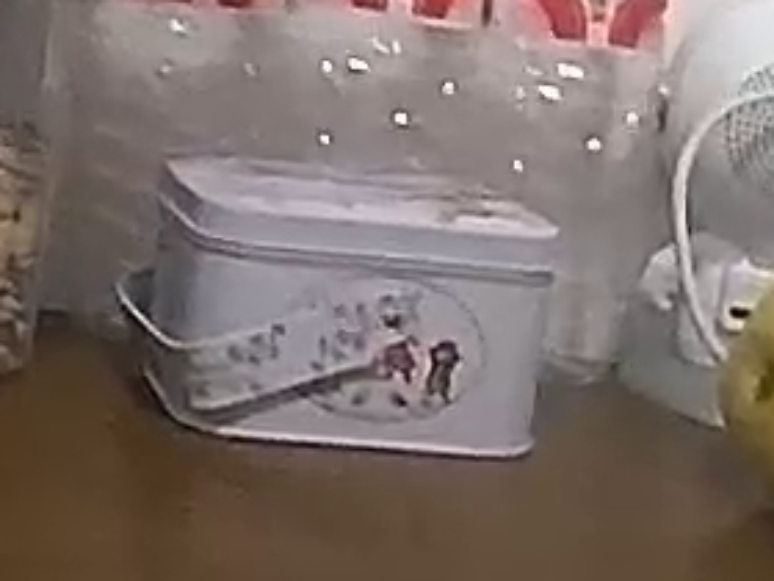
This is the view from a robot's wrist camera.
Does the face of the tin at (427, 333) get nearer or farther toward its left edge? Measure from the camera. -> nearer
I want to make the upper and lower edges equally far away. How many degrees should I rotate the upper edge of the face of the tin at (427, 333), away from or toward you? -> turn it away from me by 12°
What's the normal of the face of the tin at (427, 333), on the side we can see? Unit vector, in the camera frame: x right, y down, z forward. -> [0.32, 0.18, -0.93]
